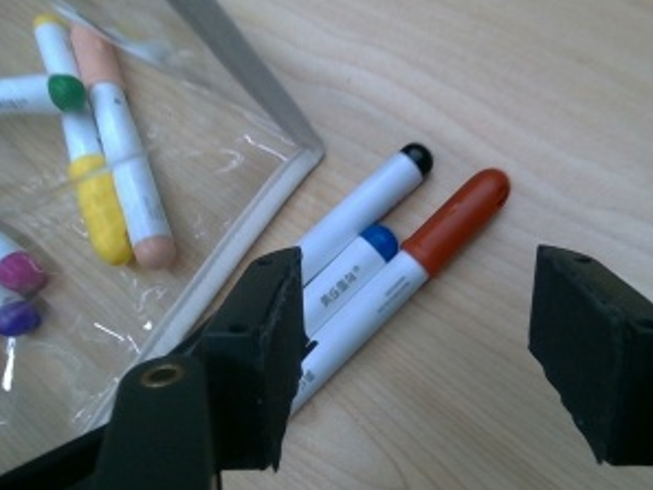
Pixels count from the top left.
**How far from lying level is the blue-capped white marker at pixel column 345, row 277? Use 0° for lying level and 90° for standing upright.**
1°.

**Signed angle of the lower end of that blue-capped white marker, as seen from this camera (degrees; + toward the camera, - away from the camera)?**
3

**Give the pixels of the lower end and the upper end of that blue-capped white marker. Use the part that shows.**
column 299, row 323 and column 390, row 231

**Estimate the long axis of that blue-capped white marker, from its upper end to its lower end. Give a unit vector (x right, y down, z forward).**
x=-0.71, y=0.70, z=-0.07

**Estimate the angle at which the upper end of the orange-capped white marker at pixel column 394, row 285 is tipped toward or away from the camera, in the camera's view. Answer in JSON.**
{"direction": "away", "degrees": 5}

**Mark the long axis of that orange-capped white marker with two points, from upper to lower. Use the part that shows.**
column 503, row 173 and column 282, row 398

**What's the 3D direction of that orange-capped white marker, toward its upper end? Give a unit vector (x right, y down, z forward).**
x=0.71, y=-0.70, z=0.04

